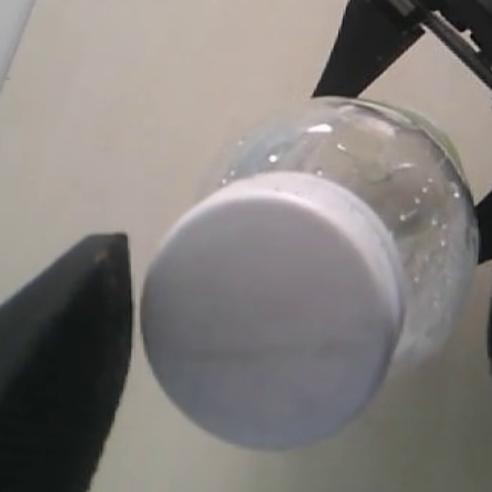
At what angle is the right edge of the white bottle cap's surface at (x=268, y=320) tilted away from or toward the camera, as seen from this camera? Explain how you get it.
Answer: Normal (right, down, forward): (-0.26, 0.11, -0.96)
Result: toward the camera by 14 deg
